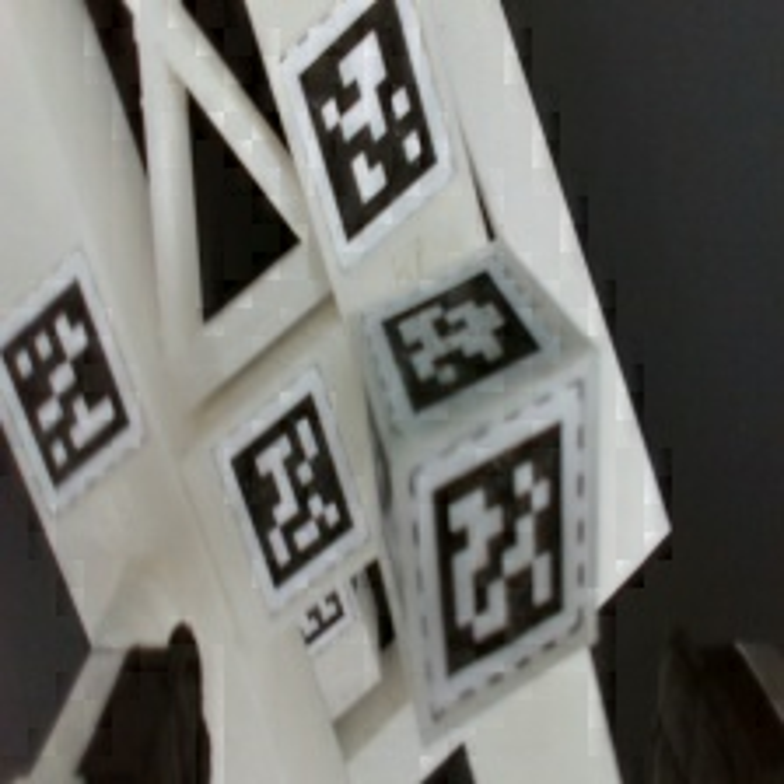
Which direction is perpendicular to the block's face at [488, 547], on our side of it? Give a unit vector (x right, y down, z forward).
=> [0.25, 0.41, -0.88]
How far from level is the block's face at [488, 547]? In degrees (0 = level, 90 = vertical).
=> 16 deg
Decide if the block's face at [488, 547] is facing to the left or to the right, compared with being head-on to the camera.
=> right
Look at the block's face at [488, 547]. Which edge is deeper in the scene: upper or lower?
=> lower
